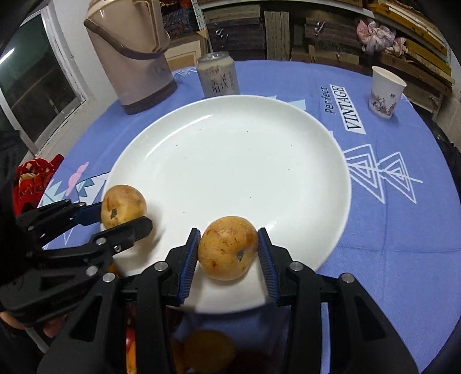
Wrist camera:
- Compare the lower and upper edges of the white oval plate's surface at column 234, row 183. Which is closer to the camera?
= Lower
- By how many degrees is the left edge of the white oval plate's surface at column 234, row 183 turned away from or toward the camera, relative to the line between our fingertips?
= 11° away
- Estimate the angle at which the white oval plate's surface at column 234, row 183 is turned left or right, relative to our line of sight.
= 11° left
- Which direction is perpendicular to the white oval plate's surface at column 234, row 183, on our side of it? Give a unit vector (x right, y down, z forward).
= (-0.17, -0.54, -0.82)
